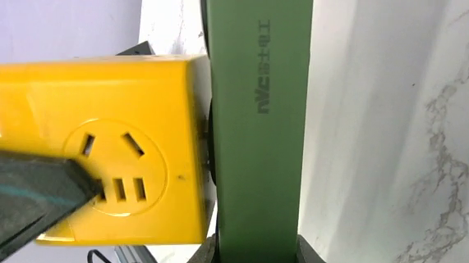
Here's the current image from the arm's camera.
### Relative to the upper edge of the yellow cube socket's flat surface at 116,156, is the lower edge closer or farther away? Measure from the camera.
Farther away

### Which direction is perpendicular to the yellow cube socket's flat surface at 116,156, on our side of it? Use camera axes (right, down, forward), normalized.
[-0.06, 0.26, -0.96]

